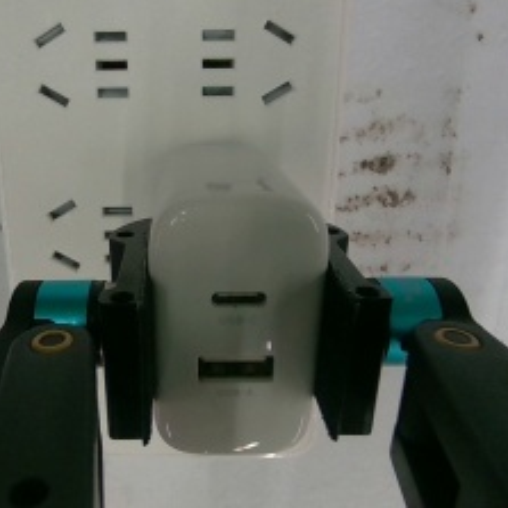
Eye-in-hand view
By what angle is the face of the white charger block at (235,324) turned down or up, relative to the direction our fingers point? 3° up
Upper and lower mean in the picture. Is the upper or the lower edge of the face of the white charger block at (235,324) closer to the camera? Upper
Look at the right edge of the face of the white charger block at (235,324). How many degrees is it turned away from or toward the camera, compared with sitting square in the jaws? 0°
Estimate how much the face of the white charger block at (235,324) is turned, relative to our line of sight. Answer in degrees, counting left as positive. -8
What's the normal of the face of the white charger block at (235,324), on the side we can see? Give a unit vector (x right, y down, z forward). x=0.16, y=0.30, z=-0.94
